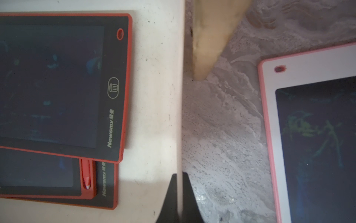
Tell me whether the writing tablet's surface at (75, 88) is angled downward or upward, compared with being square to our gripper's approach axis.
Upward
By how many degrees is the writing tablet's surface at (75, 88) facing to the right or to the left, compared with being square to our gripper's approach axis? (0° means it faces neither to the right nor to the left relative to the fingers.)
To the left by 7 degrees
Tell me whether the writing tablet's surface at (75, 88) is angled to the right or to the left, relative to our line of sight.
To the left
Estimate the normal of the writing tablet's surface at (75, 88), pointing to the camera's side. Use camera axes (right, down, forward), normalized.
[-0.12, 0.02, -0.99]
